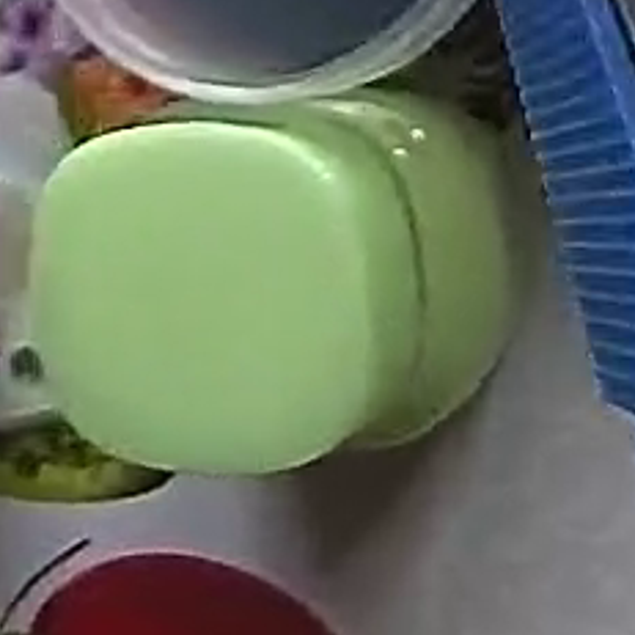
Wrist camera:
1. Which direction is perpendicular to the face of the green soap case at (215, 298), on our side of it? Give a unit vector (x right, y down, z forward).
(-0.39, 0.17, -0.91)
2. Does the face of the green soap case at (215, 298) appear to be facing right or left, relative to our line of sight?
left
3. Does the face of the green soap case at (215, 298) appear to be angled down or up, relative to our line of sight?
down
